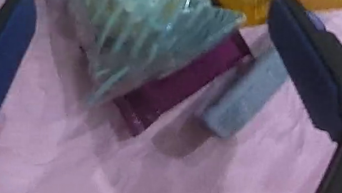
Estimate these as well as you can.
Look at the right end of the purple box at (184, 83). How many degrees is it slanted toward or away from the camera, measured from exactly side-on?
7 deg away from the camera
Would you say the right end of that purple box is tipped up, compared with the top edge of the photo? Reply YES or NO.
YES
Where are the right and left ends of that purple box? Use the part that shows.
(246, 42) and (120, 120)
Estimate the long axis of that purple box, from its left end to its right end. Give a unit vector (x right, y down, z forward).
x=0.84, y=-0.53, z=0.06
